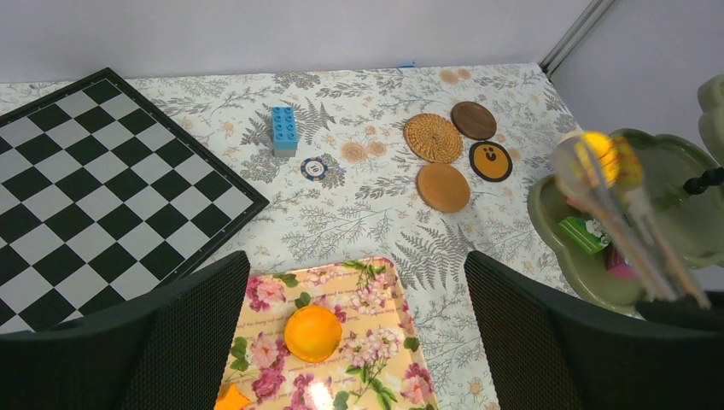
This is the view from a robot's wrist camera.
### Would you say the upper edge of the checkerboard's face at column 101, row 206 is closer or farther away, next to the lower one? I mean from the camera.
Farther away.

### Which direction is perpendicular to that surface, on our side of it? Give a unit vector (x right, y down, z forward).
x=0.23, y=-0.48, z=-0.85

